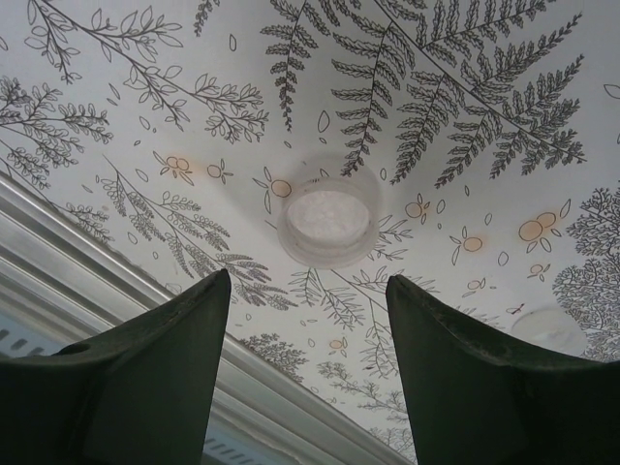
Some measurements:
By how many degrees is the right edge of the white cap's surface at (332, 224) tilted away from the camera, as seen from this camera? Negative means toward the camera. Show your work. Normal (right, down, forward): x=-0.05, y=0.61, z=-0.79
Result: -1
